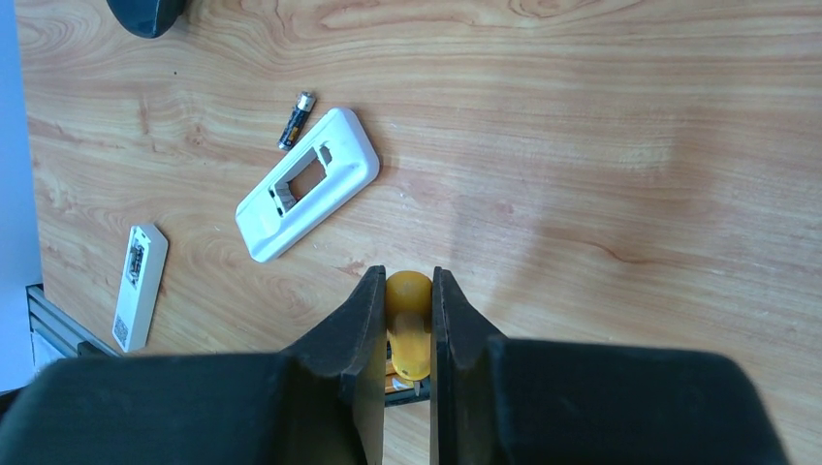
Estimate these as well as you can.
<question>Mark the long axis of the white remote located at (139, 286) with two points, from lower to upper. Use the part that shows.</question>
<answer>(126, 352) and (152, 224)</answer>
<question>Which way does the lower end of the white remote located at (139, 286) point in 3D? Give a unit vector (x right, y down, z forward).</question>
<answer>(-0.42, 0.82, 0.39)</answer>
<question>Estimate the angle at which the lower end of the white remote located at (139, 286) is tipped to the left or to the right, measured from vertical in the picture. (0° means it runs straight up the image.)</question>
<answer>Left by 11°</answer>
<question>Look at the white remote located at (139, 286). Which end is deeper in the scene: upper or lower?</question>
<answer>Lower</answer>
